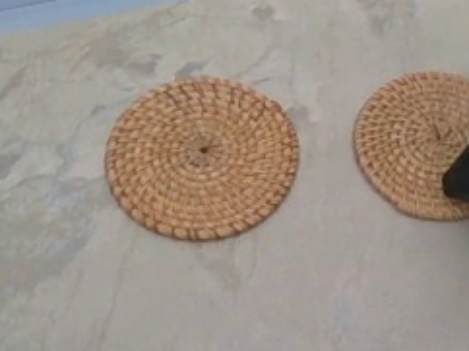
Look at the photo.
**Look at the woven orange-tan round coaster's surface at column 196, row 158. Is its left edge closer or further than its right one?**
Further.

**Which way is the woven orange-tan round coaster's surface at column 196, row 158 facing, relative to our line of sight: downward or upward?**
Upward.

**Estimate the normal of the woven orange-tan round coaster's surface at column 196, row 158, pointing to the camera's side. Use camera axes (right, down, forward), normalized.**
x=-0.09, y=-0.57, z=-0.82

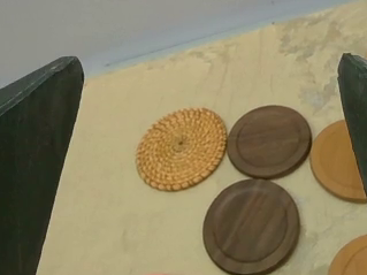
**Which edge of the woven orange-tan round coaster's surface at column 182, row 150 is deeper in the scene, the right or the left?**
The left edge.

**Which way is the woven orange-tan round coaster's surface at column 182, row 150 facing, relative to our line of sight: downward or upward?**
Upward.

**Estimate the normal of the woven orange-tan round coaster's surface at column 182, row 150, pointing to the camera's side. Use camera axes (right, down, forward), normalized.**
x=-0.35, y=-0.60, z=-0.72

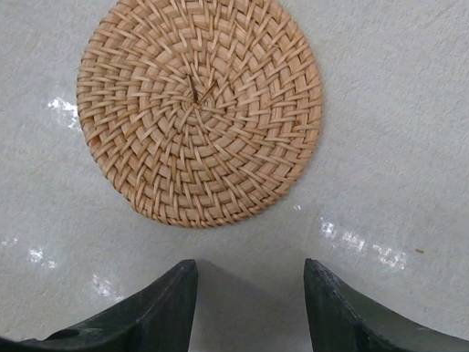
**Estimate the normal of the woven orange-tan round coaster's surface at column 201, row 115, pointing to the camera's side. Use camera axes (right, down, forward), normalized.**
x=-0.04, y=-0.05, z=-1.00

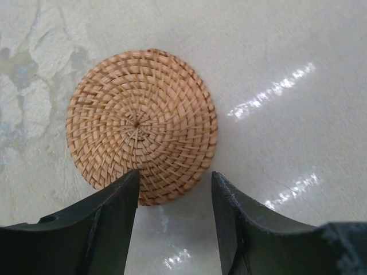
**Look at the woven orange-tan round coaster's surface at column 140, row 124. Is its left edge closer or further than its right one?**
Further.

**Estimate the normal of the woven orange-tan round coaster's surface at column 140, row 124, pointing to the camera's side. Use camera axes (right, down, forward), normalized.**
x=-0.14, y=0.07, z=-0.99

